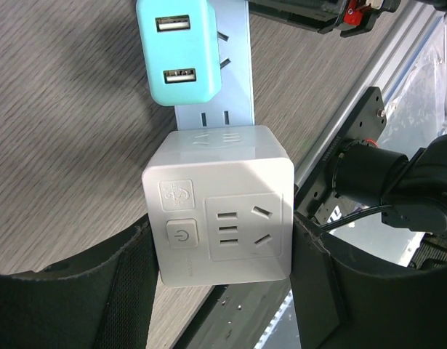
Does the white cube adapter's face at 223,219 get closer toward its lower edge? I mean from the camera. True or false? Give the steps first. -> Normal (right, down, forward): x=0.01, y=0.32, z=-0.95
Result: False.
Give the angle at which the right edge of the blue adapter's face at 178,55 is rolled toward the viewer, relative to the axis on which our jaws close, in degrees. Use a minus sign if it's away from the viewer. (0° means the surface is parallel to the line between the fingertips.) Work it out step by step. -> Normal (right, down, forward): x=0.01, y=0.42, z=-0.91
Line between the fingertips: x=1.00, y=0.00, z=-0.02
Result: -2
